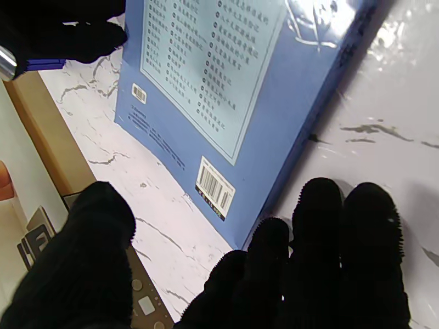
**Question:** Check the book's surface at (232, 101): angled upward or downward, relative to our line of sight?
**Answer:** Down.

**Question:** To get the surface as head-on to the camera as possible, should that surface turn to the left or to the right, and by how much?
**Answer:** Turn it 47 degrees right.

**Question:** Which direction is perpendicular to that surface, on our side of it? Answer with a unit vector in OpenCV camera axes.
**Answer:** (-0.75, 0.24, -0.62)

